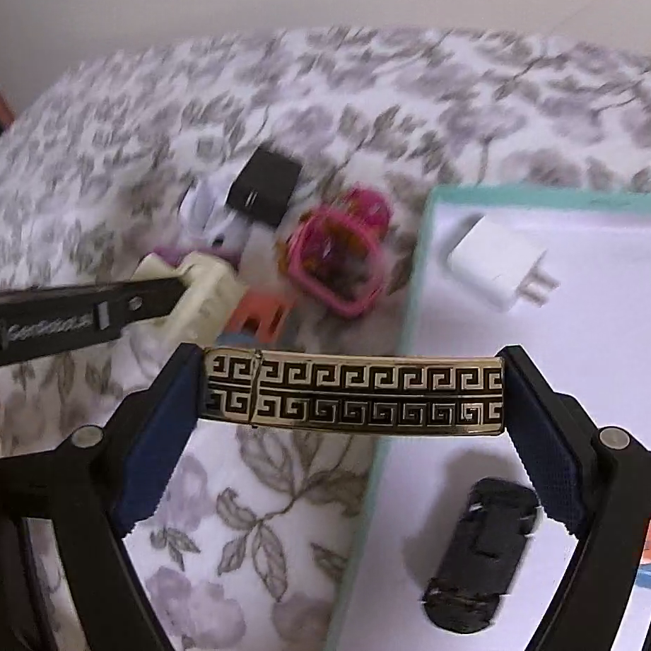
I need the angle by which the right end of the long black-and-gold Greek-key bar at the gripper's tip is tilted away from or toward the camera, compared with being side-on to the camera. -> toward by 6 degrees
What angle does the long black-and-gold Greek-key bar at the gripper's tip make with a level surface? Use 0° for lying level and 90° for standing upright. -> 9 degrees
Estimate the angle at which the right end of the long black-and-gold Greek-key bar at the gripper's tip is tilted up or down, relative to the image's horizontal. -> down by 4 degrees
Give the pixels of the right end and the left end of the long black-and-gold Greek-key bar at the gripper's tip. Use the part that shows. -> [505, 400] and [200, 377]
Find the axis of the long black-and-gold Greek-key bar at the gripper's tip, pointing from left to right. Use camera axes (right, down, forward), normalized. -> (0.98, 0.07, -0.16)
